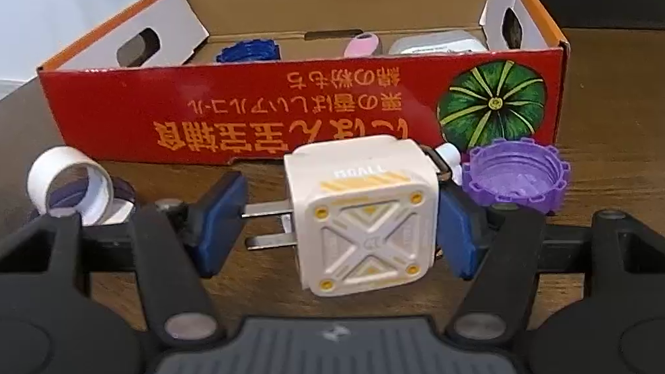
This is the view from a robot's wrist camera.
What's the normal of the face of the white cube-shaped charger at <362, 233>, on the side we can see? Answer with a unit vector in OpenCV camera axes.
[0.11, 0.44, -0.89]
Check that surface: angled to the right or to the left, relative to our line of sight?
Right
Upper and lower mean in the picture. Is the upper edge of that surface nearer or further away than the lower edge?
Nearer
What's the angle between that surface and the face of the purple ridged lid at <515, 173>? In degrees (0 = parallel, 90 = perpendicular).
74 deg
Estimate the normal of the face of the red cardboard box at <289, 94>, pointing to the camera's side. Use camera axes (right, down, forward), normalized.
[-0.15, 0.65, -0.74]
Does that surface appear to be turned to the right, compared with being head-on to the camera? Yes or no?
No
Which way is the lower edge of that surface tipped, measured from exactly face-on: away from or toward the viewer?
Away
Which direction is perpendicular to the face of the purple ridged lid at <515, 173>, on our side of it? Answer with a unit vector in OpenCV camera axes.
[-0.14, -0.72, -0.68]
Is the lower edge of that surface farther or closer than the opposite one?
Closer
